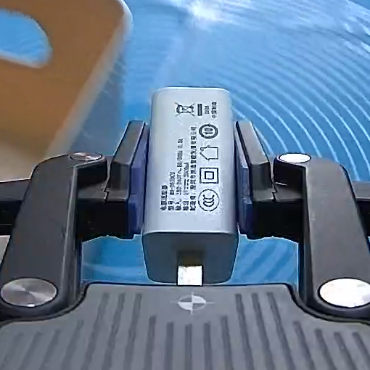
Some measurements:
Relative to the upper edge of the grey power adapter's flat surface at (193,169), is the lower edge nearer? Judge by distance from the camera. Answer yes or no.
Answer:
Yes.
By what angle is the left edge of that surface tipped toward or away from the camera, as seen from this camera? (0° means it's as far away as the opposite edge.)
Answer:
Away from the camera by 1°.
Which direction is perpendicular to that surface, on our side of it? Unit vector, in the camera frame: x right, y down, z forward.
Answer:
x=-0.02, y=-0.49, z=-0.87
